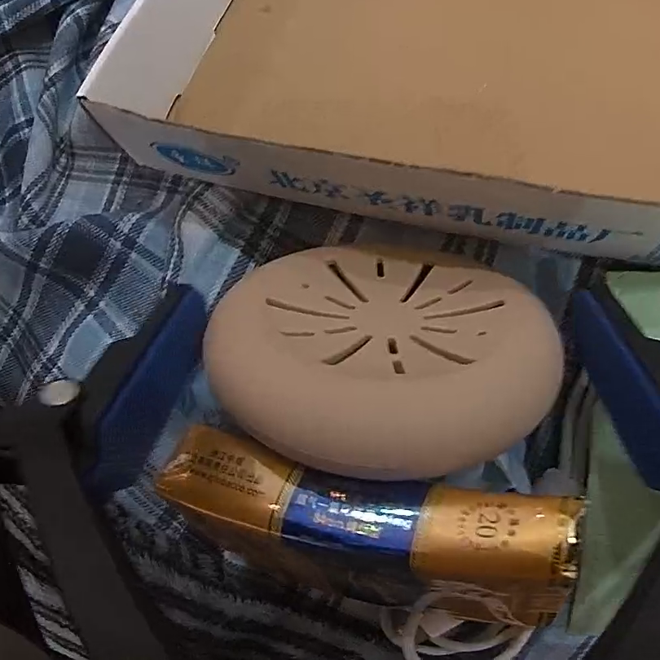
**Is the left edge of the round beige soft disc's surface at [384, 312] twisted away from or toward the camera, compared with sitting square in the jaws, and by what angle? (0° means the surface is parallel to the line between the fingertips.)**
2° toward

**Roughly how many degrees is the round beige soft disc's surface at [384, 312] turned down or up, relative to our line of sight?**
54° up

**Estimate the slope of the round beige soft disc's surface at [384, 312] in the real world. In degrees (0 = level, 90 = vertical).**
43°

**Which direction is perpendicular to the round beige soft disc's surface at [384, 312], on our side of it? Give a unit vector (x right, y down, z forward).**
x=-0.01, y=-0.78, z=-0.62

